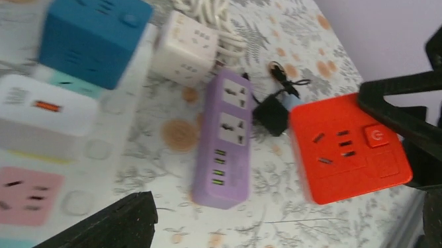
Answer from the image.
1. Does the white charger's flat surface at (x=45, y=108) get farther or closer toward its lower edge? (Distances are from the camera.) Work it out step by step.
Normal (right, down, forward): [0.51, -0.36, -0.78]
Result: Closer
